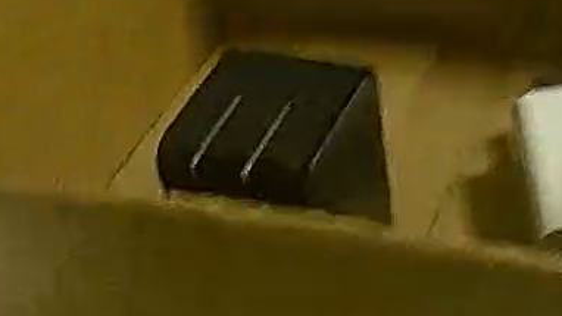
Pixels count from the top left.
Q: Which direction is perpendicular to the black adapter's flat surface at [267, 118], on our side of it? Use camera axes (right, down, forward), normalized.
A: [-0.19, -0.73, -0.65]
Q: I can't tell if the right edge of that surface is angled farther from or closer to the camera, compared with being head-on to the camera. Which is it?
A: closer
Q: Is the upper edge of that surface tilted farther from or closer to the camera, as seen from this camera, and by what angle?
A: farther by 51°
